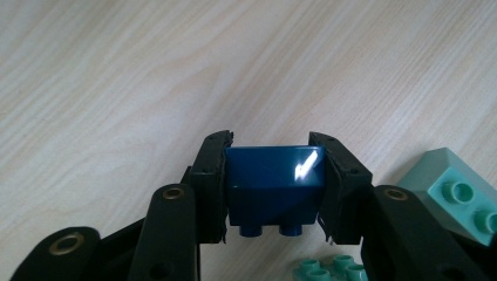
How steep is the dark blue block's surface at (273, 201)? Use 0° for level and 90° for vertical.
36 degrees

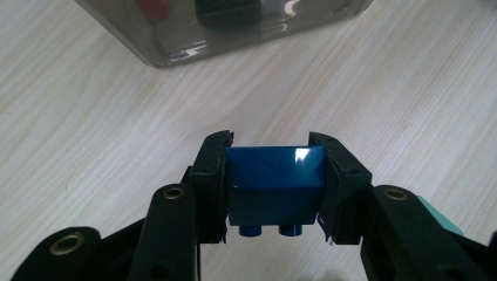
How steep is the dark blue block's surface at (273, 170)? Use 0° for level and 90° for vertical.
5 degrees

